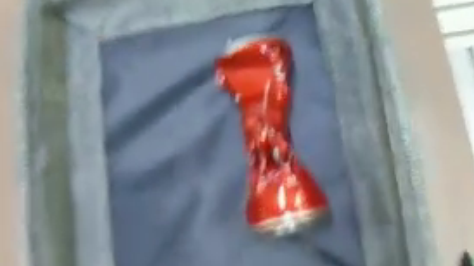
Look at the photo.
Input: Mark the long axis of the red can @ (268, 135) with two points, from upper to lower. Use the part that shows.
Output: (249, 39) and (288, 232)
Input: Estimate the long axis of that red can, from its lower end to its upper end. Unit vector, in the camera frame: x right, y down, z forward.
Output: [-0.17, -0.92, 0.35]
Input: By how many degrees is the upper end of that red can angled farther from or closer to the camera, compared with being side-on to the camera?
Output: farther by 20°
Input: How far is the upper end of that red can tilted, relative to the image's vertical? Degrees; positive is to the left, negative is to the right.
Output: 12
